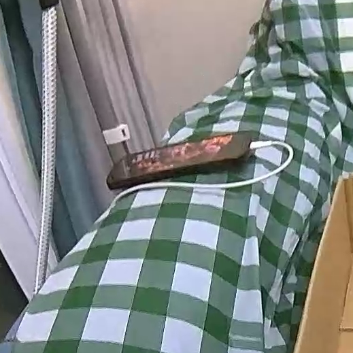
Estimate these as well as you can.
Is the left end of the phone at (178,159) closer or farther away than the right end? Farther away
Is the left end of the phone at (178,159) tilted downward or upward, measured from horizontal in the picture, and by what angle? Down by 12°
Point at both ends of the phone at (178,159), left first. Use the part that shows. (105,177) and (252,144)
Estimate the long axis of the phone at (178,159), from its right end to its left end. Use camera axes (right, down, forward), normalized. x=-0.96, y=0.19, z=0.23
